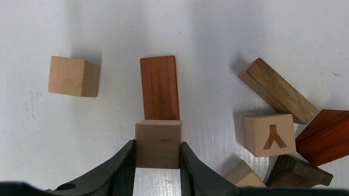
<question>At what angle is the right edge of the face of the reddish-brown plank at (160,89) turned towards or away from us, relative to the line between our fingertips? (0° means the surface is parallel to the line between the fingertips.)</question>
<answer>6 degrees towards.</answer>
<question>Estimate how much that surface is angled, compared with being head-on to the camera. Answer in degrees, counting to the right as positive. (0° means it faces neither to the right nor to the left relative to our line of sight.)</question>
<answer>-8</answer>
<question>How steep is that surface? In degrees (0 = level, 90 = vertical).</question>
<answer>0 degrees.</answer>
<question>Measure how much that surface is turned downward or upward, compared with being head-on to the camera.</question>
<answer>3 degrees up.</answer>
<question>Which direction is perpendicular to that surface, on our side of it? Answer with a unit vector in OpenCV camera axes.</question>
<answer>x=-0.07, y=-0.02, z=-1.00</answer>
